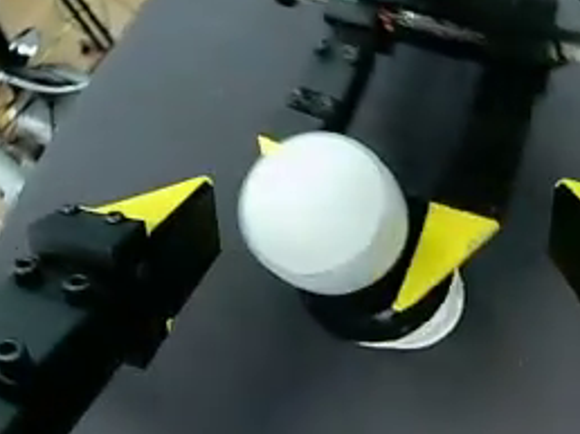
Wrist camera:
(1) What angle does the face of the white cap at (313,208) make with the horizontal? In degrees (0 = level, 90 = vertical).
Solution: 8 degrees.
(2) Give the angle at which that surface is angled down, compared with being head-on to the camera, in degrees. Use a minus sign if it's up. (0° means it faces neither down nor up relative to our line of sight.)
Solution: -15
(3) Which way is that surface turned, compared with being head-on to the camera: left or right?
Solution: Left.
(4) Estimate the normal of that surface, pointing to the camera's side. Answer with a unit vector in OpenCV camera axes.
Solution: (-0.31, -0.24, -0.92)
